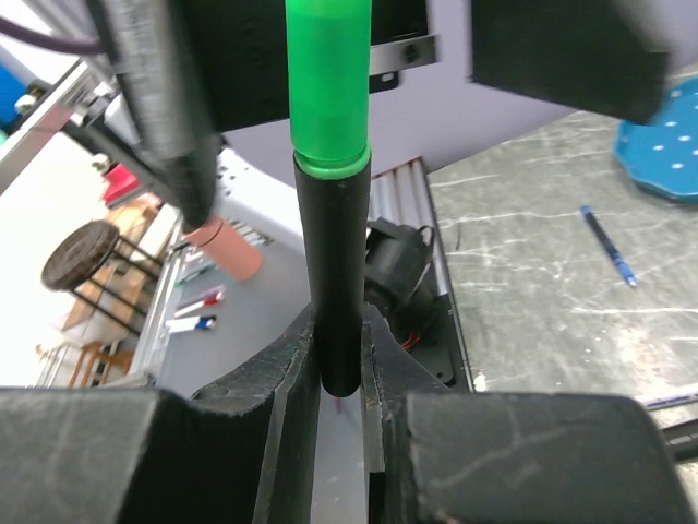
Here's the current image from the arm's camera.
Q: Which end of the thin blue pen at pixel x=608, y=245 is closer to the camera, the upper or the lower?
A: The lower end.
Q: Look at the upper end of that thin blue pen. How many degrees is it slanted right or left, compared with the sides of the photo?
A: Left by 34 degrees.
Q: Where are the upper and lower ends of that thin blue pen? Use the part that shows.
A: x=582, y=206 and x=635, y=286
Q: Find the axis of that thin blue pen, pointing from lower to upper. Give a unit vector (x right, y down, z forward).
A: x=-0.06, y=-0.73, z=0.68
